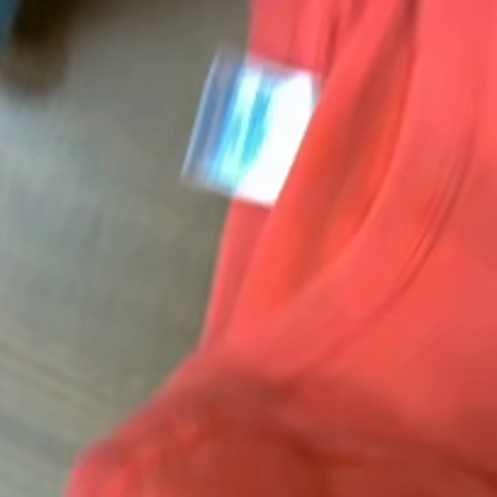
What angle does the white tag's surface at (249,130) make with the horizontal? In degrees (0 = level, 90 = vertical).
2°
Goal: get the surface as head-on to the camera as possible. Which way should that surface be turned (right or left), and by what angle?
Turn it right by 5°
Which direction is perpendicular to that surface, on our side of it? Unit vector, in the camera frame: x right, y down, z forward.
x=-0.09, y=-0.05, z=-1.00
